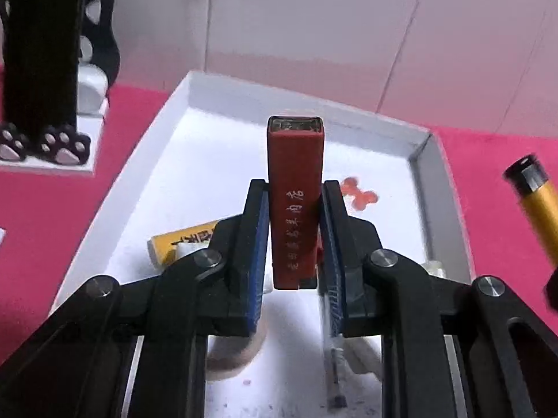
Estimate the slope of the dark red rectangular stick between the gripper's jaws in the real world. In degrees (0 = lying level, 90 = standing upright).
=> 72 degrees.
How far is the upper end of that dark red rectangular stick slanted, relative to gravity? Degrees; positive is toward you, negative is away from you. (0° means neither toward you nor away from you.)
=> -11
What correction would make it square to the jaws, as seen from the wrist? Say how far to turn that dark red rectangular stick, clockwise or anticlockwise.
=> 0 degrees.
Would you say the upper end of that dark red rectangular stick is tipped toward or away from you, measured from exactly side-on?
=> Toward me.
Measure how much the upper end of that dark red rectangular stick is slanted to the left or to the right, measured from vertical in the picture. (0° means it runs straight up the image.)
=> To the right by 1 degree.
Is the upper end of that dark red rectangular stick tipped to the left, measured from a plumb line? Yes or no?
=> Yes.
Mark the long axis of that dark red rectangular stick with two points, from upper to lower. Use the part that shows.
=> column 297, row 116 and column 293, row 289
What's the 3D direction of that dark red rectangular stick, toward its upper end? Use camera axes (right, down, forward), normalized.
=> (-0.01, -0.77, -0.64)
